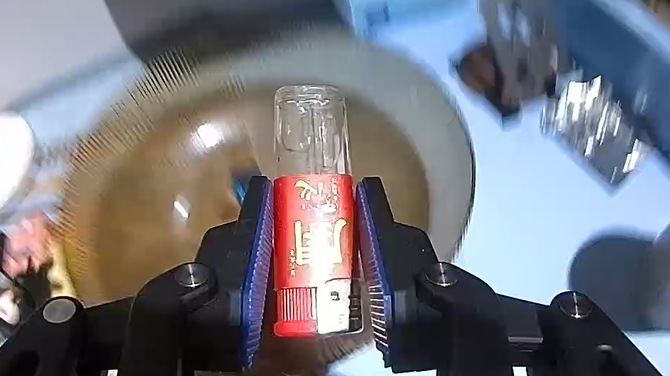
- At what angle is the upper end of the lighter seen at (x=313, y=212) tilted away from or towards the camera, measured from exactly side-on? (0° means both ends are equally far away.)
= Away from the camera by 21°.
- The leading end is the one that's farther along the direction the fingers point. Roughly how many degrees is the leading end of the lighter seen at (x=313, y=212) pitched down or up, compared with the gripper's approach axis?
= Up by 39°.
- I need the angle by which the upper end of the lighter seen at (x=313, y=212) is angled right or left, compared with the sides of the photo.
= Left by 1°.
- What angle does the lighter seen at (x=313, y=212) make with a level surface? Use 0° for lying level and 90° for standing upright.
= 10°.
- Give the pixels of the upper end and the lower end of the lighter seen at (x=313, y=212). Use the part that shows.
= (x=311, y=85) and (x=315, y=338)
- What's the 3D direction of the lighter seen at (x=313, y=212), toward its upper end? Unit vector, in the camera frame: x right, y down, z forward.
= (-0.04, -0.93, 0.37)
